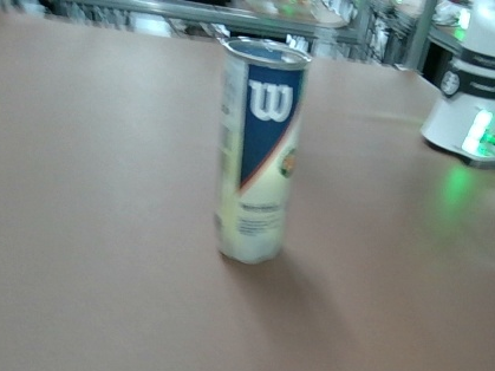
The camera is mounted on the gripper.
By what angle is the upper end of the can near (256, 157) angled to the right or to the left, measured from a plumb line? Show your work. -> Ends: upper (263, 39); lower (251, 262)
Axis, lower to upper (right, down, forward): (0.05, -0.88, -0.47)
Up: (0.10, -0.89, -0.44)
Result: 2 degrees left
